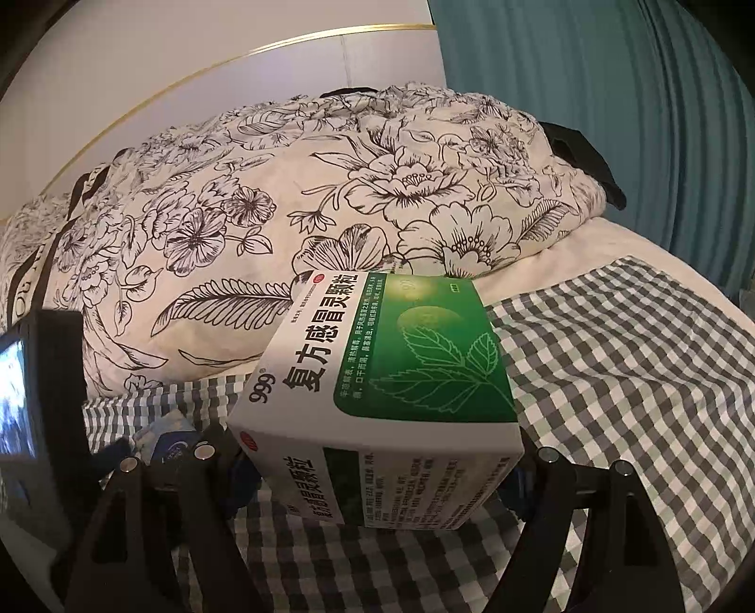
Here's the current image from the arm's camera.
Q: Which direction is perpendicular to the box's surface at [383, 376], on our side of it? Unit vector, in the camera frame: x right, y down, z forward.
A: [0.02, -0.82, -0.58]
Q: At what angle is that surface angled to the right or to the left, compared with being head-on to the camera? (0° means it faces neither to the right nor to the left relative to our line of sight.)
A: To the right by 2 degrees.
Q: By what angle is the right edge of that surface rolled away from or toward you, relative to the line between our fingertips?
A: Away from me by 1 degree.
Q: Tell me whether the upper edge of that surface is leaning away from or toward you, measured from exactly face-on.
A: Away from me.
